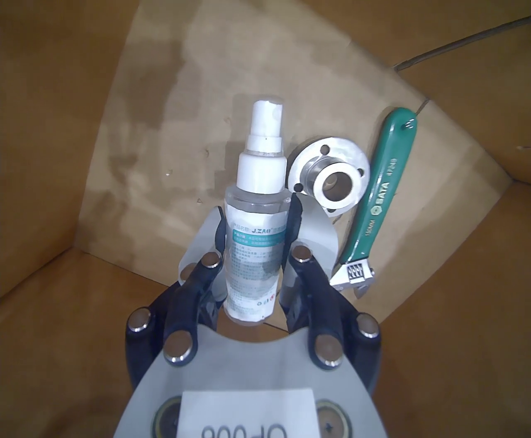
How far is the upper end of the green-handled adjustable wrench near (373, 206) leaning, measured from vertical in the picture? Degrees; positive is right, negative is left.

18

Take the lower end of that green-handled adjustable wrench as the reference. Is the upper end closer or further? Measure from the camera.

Closer.

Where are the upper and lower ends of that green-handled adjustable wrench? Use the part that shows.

(404, 108) and (343, 292)

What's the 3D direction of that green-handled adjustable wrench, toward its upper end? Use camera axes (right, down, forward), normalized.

[0.12, -0.90, -0.41]

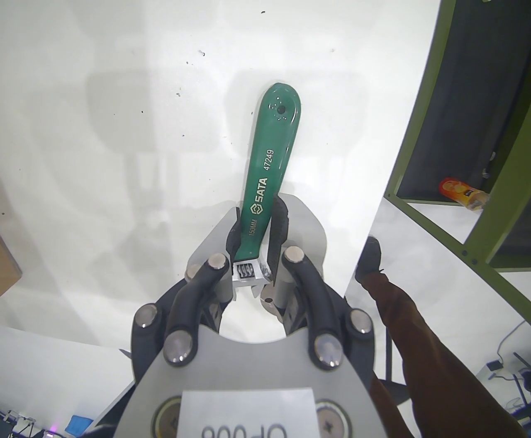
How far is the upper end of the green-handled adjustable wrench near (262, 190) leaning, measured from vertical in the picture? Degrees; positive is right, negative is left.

13

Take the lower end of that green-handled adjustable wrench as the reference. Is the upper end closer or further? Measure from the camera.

Closer.

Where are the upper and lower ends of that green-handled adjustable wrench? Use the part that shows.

(286, 84) and (239, 287)

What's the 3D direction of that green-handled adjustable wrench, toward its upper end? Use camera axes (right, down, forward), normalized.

[0.22, -0.86, -0.46]

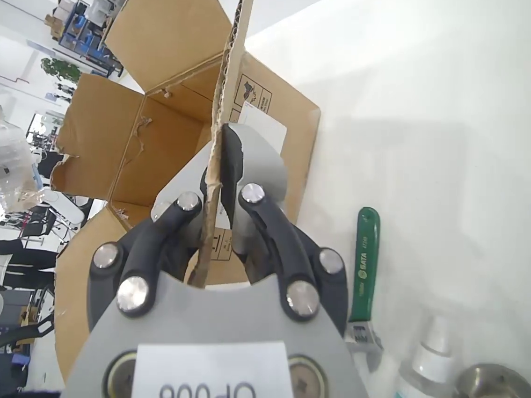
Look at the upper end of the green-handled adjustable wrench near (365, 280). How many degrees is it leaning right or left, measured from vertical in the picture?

4 degrees right.

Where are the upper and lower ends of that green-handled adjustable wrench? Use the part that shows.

(368, 207) and (357, 367)

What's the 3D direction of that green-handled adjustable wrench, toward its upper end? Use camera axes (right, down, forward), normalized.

[0.14, -0.99, 0.03]

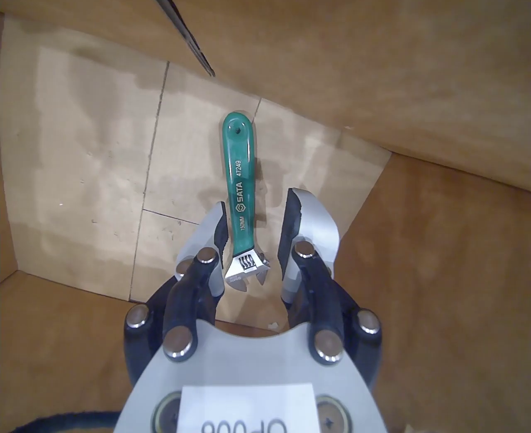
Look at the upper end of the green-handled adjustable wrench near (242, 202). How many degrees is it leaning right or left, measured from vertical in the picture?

4 degrees left.

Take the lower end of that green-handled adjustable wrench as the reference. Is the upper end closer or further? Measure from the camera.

Closer.

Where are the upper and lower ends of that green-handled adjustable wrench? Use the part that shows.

(235, 112) and (249, 290)

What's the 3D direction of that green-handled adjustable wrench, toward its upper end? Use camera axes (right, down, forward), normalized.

[-0.03, -0.90, -0.43]

